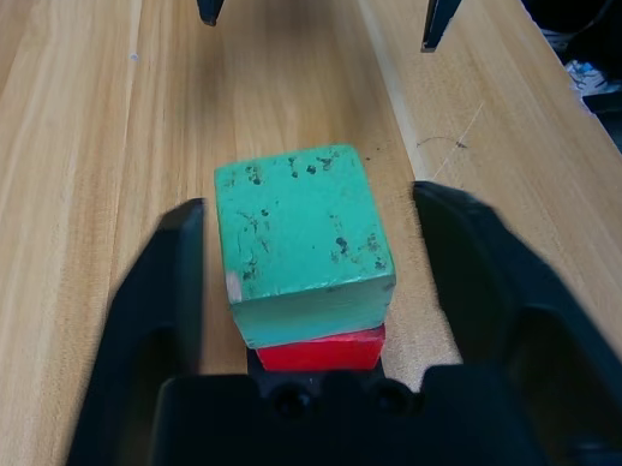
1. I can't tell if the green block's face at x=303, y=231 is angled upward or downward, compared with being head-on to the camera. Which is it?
up
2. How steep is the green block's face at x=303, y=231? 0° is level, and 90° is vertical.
1 degree
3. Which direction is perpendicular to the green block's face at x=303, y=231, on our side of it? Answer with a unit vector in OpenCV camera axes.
[0.00, -0.49, -0.87]
